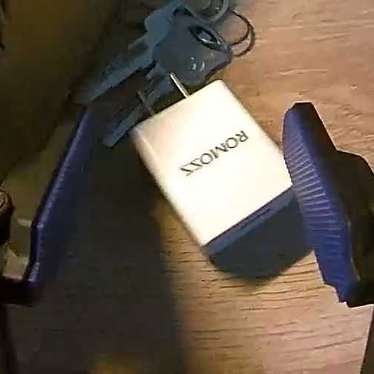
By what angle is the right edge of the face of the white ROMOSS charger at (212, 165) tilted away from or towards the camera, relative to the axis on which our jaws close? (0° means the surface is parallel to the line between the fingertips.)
10° towards
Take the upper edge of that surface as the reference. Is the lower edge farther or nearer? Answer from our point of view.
Nearer
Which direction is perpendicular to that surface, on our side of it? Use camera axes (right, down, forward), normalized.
x=-0.17, y=-0.37, z=-0.91
